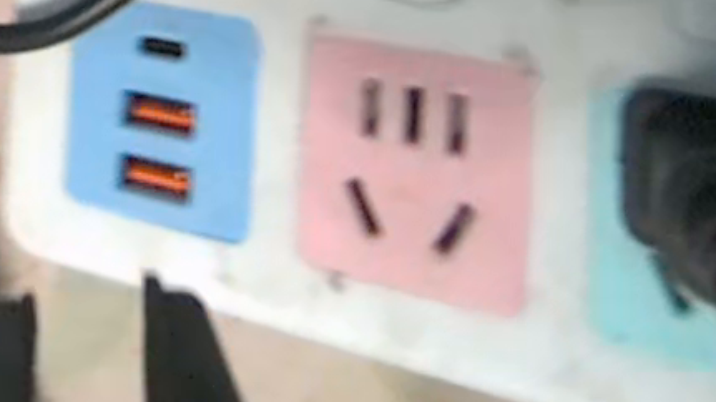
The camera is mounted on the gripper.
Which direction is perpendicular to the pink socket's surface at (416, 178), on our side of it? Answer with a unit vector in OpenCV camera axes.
(-0.25, 0.27, -0.93)
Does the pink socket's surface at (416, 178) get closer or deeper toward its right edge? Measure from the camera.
Closer.
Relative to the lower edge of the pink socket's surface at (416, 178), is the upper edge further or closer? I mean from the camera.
Closer.
